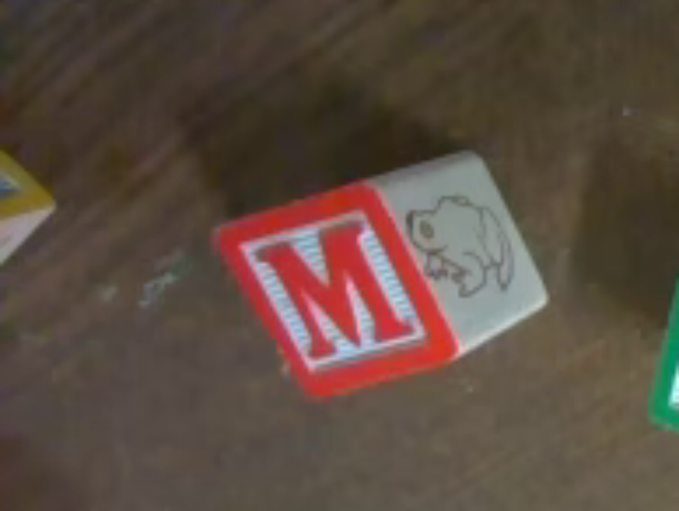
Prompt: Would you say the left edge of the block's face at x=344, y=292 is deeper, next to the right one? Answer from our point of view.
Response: yes

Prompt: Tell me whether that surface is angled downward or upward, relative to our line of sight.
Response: down

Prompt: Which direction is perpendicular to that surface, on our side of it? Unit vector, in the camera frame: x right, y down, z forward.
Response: [-0.55, 0.26, -0.79]

